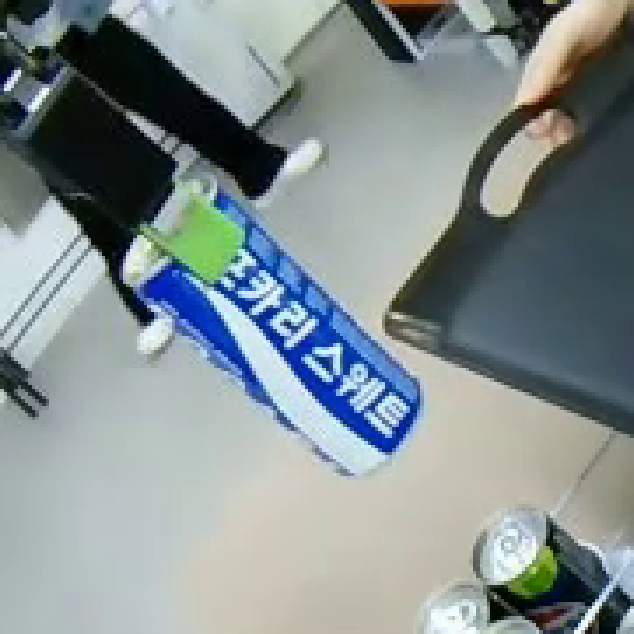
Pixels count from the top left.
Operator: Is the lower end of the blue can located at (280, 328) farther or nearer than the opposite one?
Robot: Farther
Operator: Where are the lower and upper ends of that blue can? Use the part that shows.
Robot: (399, 446) and (165, 207)
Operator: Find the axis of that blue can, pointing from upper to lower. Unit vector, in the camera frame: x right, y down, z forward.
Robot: x=0.61, y=0.61, z=0.51
